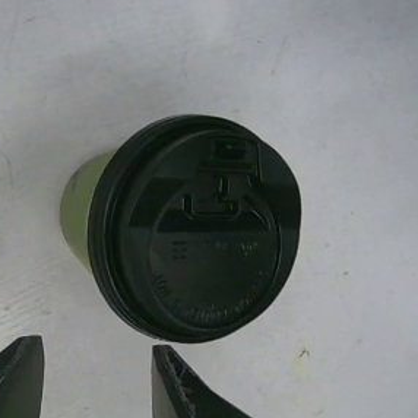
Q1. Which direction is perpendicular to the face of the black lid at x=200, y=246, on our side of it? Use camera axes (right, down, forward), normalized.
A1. [0.48, 0.07, -0.88]

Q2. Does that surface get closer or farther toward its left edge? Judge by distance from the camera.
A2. closer

